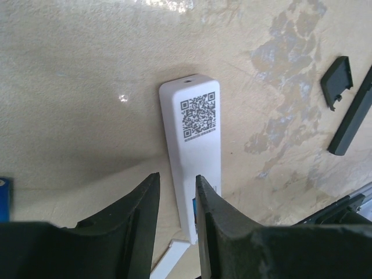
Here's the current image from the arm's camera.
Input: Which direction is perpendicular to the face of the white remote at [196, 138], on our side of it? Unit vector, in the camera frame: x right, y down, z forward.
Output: [0.52, 0.42, -0.75]
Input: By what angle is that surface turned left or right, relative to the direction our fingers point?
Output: 33° right
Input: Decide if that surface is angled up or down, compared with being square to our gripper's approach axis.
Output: up
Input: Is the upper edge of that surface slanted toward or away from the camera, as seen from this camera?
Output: toward
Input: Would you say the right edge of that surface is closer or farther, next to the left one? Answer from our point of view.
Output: farther
